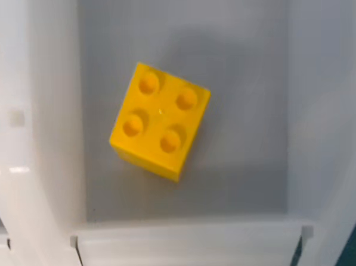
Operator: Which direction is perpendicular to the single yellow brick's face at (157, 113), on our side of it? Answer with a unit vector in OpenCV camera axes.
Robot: x=0.05, y=-0.21, z=-0.98
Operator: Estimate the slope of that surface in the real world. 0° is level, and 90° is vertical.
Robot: 3 degrees.
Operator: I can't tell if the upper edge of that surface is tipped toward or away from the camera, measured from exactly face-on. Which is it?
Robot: Away.
